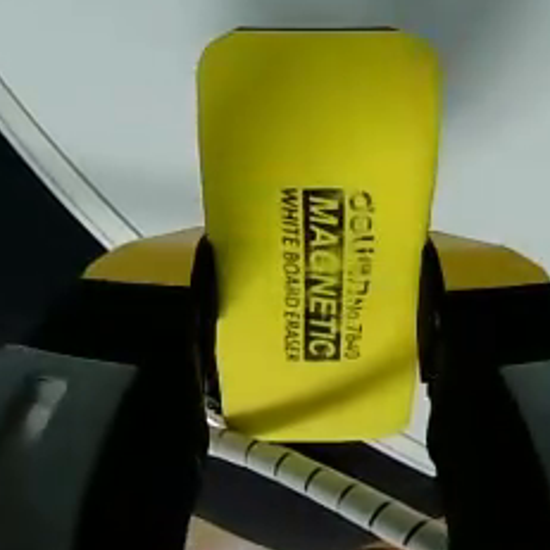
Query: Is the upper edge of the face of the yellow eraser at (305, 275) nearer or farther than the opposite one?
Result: Nearer
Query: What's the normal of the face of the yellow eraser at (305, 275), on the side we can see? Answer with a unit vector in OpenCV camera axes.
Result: [-0.08, 0.48, -0.87]
